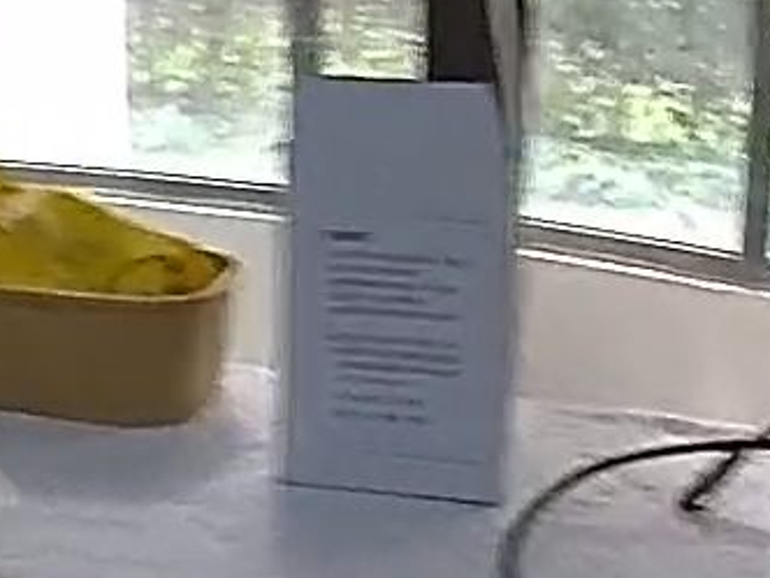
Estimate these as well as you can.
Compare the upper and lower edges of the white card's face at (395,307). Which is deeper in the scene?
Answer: The lower edge
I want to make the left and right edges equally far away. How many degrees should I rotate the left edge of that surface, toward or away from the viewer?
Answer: Turn it toward the viewer by 2 degrees
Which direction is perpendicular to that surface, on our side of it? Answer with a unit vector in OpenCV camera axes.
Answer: [-0.05, 0.14, -0.99]
